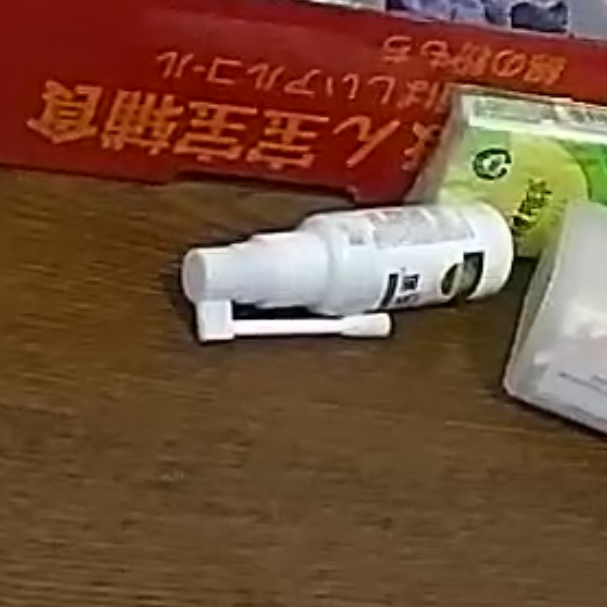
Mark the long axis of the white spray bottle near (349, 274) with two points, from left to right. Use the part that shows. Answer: (183, 306) and (515, 239)
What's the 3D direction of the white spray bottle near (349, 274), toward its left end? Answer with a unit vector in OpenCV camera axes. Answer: [-0.90, 0.18, -0.40]
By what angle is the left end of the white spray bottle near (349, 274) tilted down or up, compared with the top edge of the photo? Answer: 11 deg down
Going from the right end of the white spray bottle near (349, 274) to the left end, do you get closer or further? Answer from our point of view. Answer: Closer
